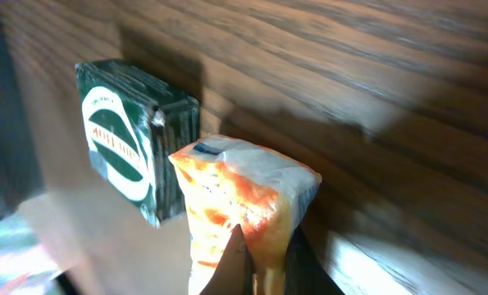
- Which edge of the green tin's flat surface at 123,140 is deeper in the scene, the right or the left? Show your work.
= Normal (right, down, forward): (-0.64, 0.31, -0.70)
Result: the left edge
